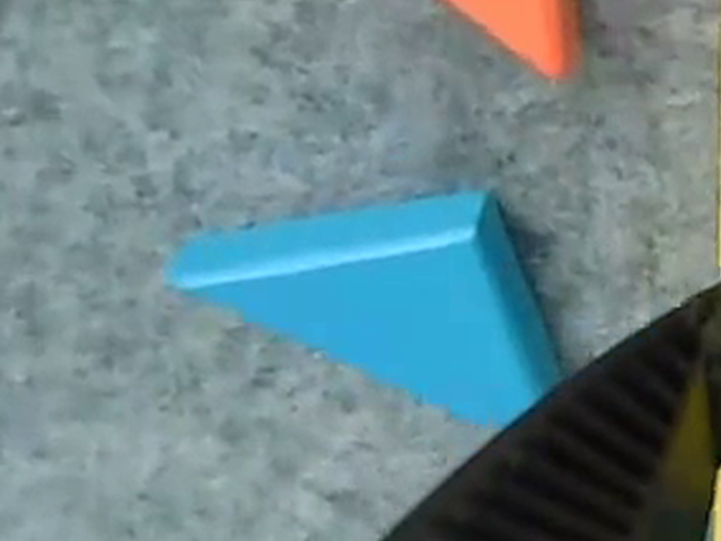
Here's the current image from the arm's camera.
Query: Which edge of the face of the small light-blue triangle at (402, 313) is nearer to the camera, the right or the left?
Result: Right.
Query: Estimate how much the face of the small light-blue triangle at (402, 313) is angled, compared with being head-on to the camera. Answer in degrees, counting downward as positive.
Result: 41
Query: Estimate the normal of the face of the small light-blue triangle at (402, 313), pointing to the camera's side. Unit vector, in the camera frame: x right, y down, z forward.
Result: [-0.27, 0.61, -0.74]
